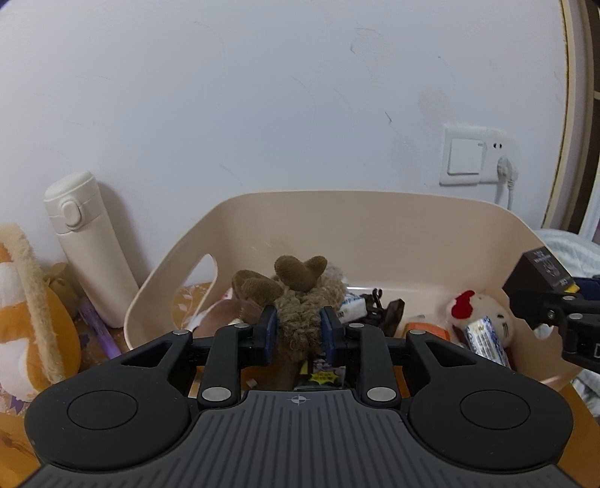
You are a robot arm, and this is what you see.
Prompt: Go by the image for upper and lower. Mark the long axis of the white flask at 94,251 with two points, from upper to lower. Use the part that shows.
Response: 68,175 and 129,322

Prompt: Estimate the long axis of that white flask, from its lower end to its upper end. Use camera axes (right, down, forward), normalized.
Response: x=-0.03, y=-0.85, z=-0.53

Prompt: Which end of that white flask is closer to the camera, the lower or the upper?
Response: The upper end

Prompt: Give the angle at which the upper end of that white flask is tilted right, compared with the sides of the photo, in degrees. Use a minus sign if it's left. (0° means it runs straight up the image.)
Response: -23

